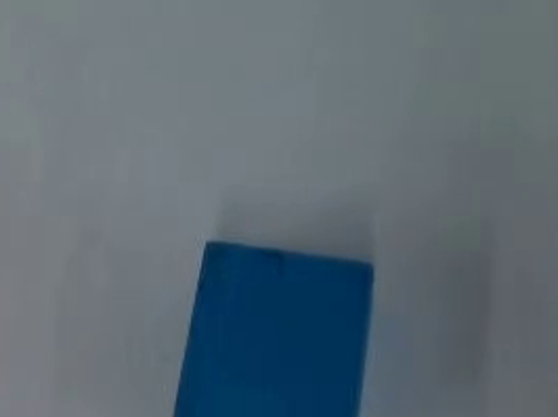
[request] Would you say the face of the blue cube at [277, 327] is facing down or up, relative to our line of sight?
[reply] up
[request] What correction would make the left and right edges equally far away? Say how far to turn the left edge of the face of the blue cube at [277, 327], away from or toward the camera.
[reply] turn it 3° toward the camera
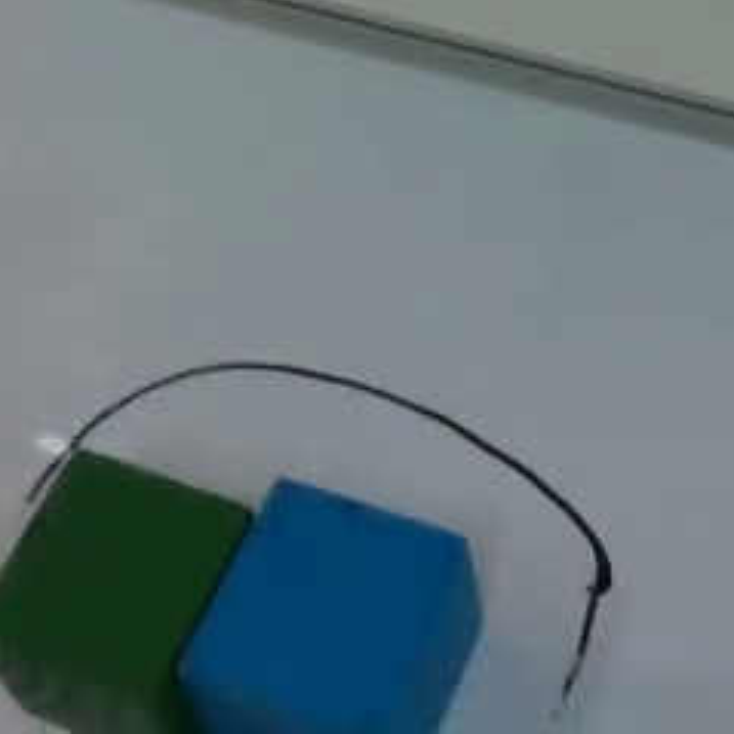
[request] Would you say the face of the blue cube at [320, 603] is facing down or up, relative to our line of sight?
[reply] up
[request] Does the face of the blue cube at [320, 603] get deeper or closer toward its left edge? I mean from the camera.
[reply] deeper
